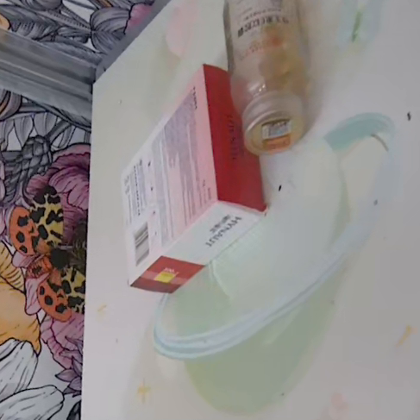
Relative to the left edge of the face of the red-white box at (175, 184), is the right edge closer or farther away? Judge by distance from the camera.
Closer
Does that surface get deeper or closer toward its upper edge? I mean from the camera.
Deeper
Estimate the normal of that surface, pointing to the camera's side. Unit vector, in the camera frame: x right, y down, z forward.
x=-0.80, y=-0.21, z=-0.56
